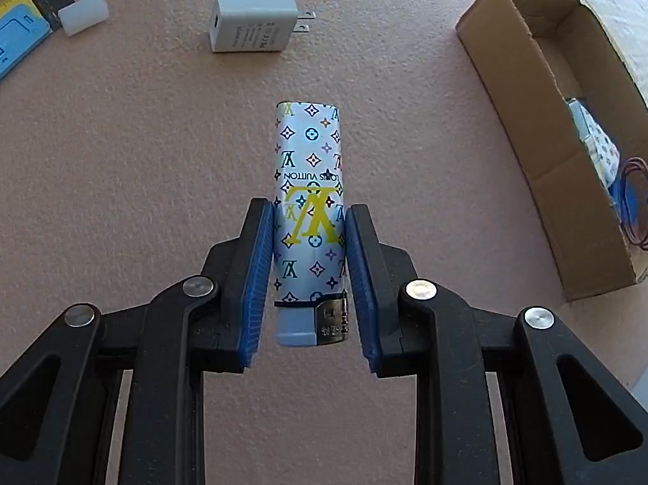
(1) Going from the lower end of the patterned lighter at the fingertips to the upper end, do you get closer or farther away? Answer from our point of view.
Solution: Farther away
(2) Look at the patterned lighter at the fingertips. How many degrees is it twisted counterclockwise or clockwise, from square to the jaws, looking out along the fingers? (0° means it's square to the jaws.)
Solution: Counterclockwise by 2°
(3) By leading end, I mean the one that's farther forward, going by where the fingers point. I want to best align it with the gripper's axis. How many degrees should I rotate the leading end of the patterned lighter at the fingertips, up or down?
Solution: Turn it down by 49°
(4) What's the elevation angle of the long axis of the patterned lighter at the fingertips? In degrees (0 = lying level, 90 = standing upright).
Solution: 6°
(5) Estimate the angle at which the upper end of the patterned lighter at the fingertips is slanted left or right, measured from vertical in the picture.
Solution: Left by 2°
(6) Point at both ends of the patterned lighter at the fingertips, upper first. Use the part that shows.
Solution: <305, 101> and <312, 345>
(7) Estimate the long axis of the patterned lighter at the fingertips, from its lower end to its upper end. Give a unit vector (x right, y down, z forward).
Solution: x=-0.04, y=-0.99, z=0.10
